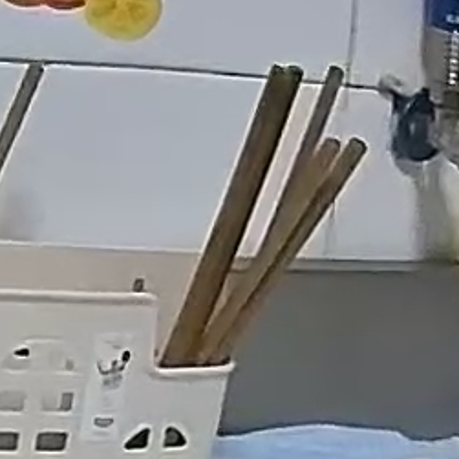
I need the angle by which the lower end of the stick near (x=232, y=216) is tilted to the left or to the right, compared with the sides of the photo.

21° to the left

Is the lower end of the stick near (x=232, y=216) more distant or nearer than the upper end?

More distant

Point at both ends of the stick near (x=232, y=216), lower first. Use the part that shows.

(x=171, y=367) and (x=288, y=64)

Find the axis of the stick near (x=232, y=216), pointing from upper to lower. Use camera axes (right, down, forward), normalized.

(-0.36, 0.87, 0.33)

